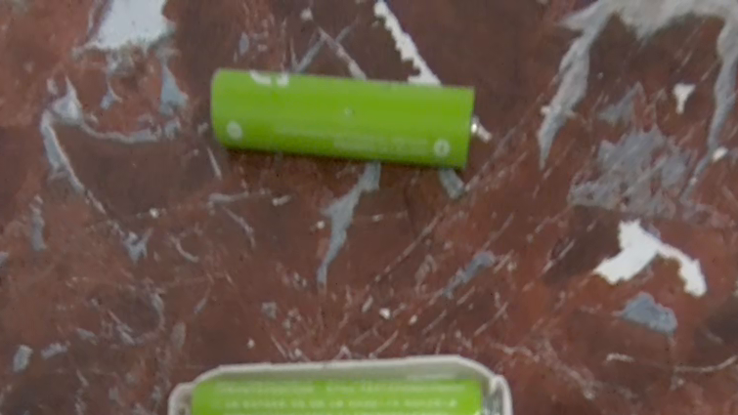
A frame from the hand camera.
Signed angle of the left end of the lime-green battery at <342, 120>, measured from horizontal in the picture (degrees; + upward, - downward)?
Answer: 7
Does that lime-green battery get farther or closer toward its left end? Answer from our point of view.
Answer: Farther.
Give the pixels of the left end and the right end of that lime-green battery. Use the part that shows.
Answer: <211, 104> and <470, 135>
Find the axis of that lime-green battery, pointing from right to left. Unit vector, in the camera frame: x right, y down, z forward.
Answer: (-0.99, -0.11, 0.11)
